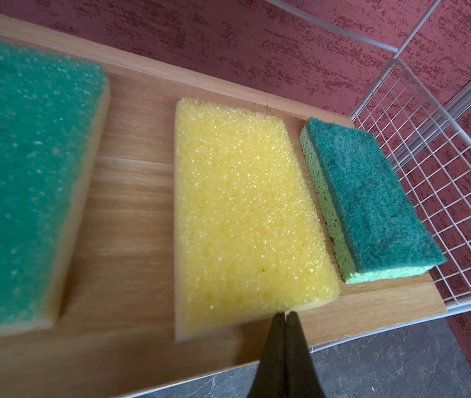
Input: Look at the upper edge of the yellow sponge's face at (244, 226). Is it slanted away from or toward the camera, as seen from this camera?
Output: away
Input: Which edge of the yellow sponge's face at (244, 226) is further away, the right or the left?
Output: right
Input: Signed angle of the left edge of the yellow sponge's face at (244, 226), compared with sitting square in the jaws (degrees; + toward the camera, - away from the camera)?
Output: 22
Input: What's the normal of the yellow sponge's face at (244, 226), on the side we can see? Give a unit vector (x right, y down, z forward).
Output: [0.22, -0.55, -0.81]
